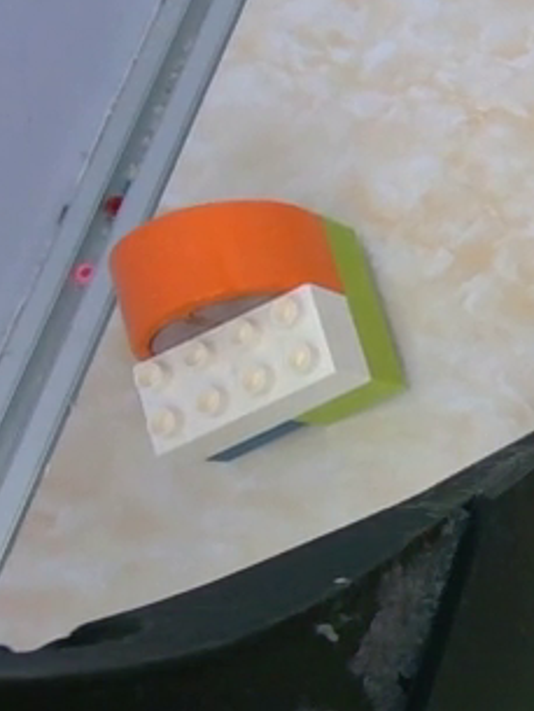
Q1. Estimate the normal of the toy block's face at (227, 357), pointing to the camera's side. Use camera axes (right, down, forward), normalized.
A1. [-0.57, -0.07, -0.82]

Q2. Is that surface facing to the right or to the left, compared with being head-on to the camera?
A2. to the left

